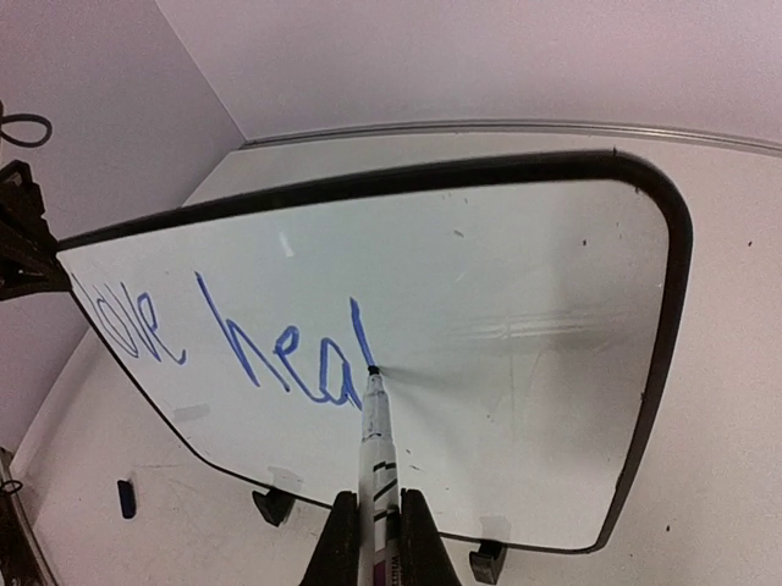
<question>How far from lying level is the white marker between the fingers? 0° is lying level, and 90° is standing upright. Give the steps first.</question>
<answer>Ends: upper (375,366); lower (380,585)
Axis, lower to upper (right, down, forward): [-0.04, -0.36, 0.93]
Up: [-0.35, -0.60, -0.72]
Result: 26 deg</answer>
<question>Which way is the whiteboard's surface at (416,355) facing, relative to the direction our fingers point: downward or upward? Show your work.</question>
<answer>Normal (right, down, forward): [-0.35, 0.60, -0.72]
Fingers: [-0.02, -0.44, 0.90]
Result: downward</answer>
